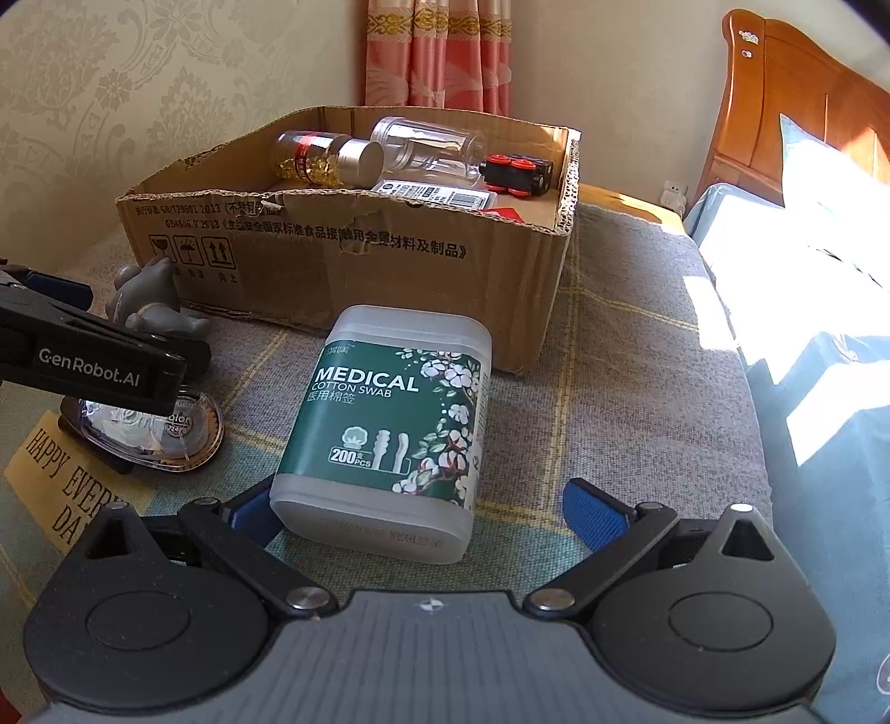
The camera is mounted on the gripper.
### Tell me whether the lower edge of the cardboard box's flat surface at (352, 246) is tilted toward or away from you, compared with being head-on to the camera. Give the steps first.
Normal (right, down, forward): x=-0.27, y=0.67, z=-0.70
Result: away

